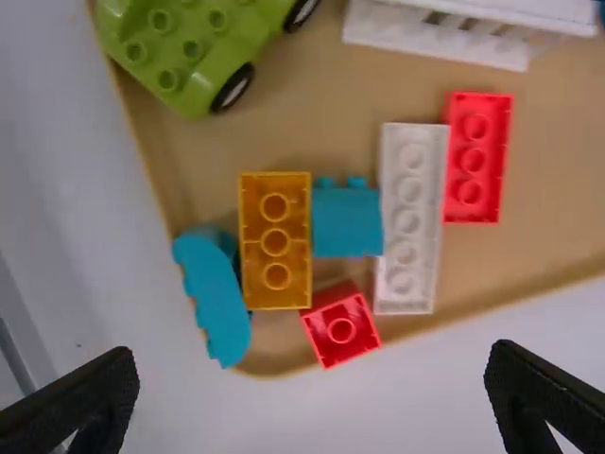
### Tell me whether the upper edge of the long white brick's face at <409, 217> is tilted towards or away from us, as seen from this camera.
towards

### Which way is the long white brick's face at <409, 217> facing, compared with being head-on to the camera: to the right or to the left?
right

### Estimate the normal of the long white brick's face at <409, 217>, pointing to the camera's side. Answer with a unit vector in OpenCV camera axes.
[0.10, 0.20, -0.98]

